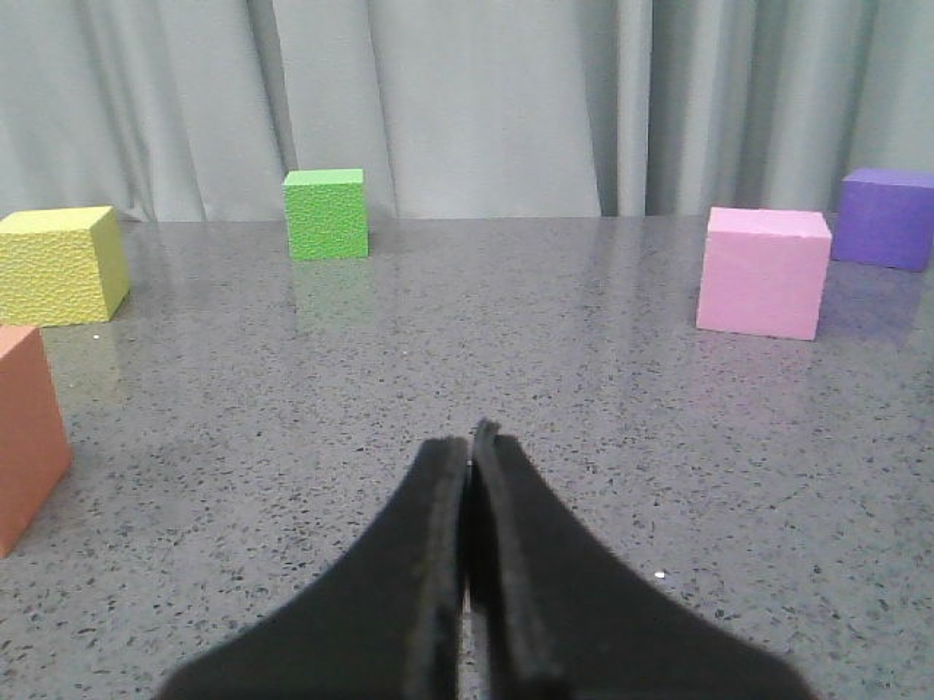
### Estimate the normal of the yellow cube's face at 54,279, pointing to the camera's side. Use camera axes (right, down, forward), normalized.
x=0.25, y=0.41, z=-0.88

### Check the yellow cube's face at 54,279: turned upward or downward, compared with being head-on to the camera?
Downward

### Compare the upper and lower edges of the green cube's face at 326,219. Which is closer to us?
The upper edge

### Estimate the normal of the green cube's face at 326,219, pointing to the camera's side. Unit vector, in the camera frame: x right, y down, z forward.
x=0.14, y=0.43, z=-0.89

